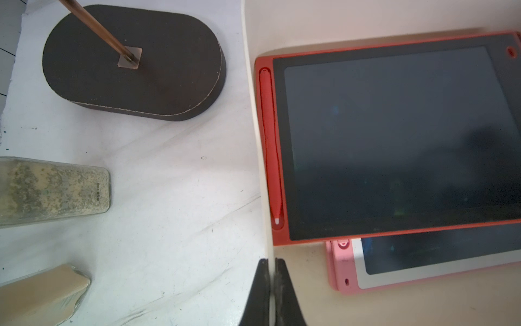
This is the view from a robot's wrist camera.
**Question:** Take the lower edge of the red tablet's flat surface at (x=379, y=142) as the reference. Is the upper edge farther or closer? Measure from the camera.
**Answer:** Farther.

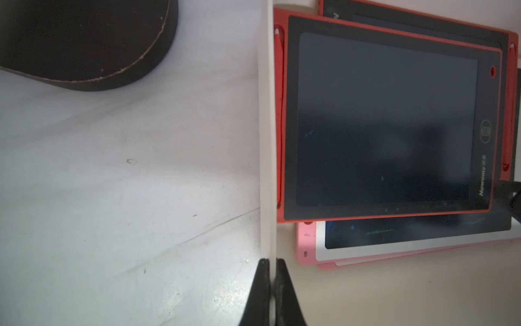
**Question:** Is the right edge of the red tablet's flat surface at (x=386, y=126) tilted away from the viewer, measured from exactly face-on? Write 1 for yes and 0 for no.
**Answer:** 1

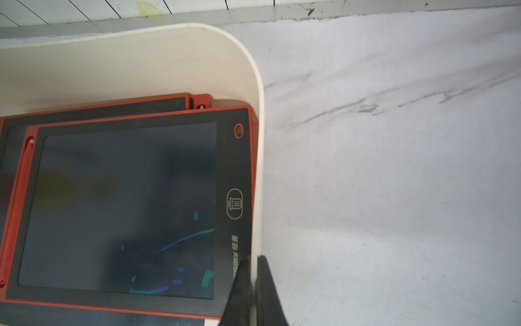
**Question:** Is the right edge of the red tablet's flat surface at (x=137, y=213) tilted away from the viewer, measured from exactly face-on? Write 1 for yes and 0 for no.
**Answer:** 0

